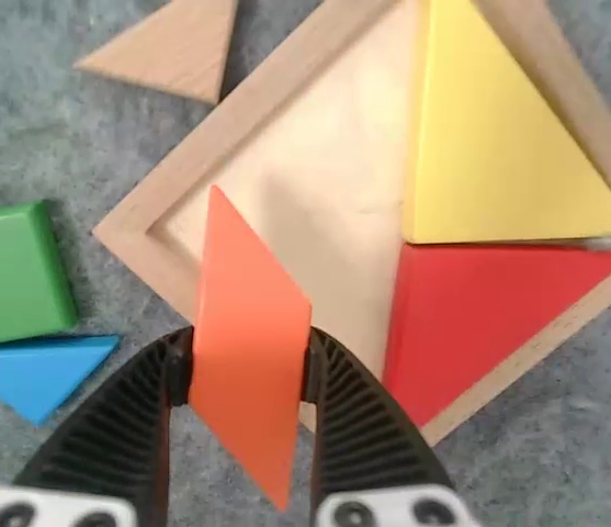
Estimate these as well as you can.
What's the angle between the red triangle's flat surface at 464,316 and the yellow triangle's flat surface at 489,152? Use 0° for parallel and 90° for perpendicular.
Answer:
1°.
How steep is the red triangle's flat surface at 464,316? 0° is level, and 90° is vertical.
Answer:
2°.
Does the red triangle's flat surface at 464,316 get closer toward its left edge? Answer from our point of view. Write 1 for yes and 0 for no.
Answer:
1
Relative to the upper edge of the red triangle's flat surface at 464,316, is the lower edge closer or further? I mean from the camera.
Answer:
Further.
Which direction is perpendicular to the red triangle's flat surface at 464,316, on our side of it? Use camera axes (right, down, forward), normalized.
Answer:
x=0.21, y=0.29, z=-0.93
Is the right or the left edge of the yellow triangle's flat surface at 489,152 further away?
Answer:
Right.
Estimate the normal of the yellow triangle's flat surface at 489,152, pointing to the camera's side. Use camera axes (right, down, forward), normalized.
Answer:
x=0.19, y=0.29, z=-0.94
